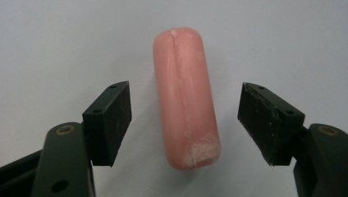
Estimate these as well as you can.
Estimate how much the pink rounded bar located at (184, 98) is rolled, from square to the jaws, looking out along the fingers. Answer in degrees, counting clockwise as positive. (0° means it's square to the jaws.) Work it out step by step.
Ends: upper (173, 28); lower (195, 168)
Axis, lower to upper (right, down, forward): (-0.14, -0.97, 0.19)
Fingers: (0.00, -0.30, 0.95)
Result: -9
